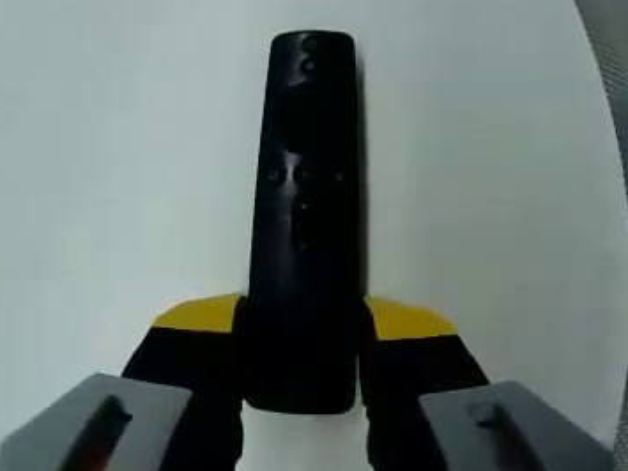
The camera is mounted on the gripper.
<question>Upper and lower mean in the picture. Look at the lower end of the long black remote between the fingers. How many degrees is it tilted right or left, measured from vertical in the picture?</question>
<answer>left by 3°</answer>
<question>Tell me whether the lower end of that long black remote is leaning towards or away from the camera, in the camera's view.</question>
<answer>towards the camera</answer>
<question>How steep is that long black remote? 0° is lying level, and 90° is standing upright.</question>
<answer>0°</answer>
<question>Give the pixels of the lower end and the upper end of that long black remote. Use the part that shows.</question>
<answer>(295, 413) and (316, 32)</answer>
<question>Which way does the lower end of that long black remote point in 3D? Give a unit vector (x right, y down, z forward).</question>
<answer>(-0.05, 0.99, -0.15)</answer>
